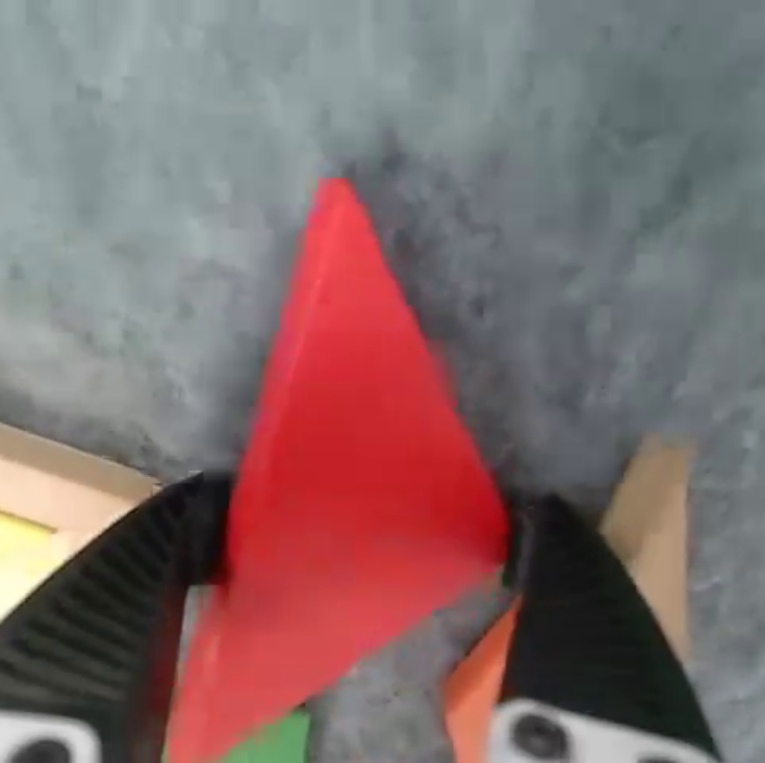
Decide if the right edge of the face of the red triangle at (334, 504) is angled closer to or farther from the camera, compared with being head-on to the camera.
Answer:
Farther from the camera
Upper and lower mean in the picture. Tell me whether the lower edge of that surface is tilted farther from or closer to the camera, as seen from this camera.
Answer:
Farther from the camera
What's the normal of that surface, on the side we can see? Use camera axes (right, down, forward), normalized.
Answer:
[0.31, 0.40, -0.86]
